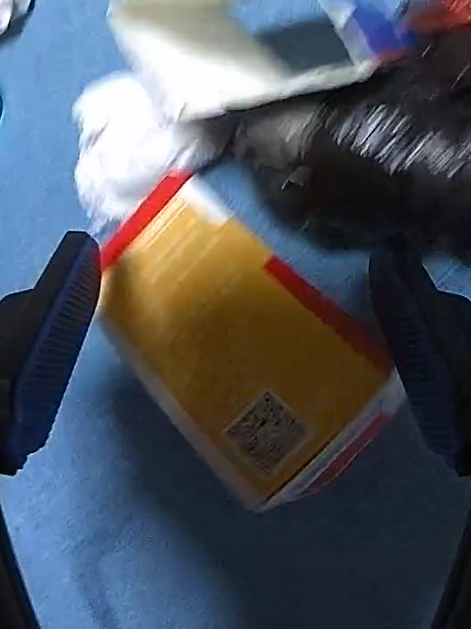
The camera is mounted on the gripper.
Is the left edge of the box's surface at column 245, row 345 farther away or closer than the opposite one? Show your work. Normal (right, down, forward): x=-0.38, y=-0.21, z=-0.90
Result: Farther away
